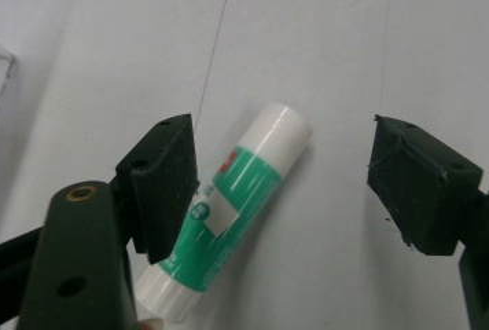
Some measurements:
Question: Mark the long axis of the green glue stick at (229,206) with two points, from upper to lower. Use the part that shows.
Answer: (294,110) and (155,314)

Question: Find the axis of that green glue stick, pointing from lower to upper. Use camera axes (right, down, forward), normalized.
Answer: [0.56, -0.81, 0.16]

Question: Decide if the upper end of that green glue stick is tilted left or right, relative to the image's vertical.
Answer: right

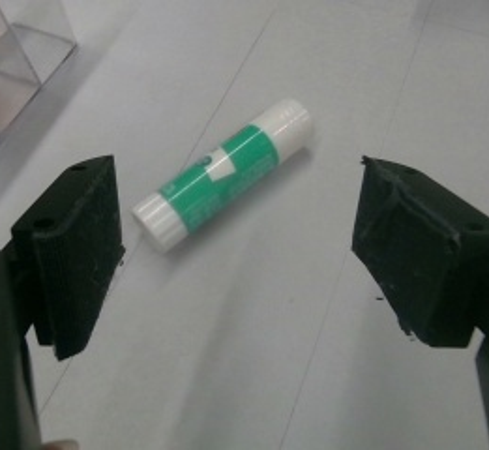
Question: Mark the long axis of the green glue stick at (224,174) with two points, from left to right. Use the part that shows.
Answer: (145,234) and (307,112)

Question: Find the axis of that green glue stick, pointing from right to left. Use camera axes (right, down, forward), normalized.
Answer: [-0.74, 0.60, -0.31]

